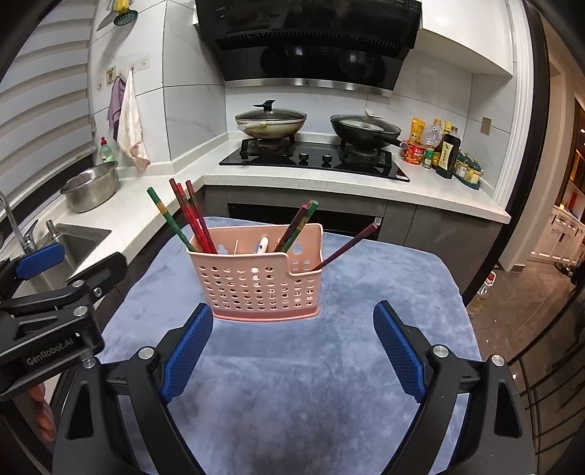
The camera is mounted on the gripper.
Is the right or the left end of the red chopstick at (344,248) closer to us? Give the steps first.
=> Ends: right (377,224); left (311,272)
Axis, left to right (right, down, forward): [0.46, -0.49, -0.74]
Result: The right end.
